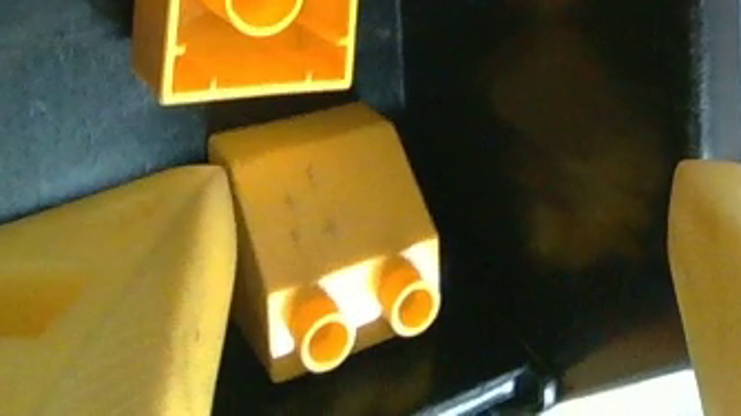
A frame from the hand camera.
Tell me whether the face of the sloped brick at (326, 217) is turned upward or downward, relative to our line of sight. Up.
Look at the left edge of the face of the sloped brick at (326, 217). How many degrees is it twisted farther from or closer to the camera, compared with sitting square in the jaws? Closer by 19 degrees.
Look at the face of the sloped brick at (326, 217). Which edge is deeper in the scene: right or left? Right.
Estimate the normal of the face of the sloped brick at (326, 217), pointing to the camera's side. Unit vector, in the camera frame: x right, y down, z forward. x=0.24, y=-0.40, z=-0.88
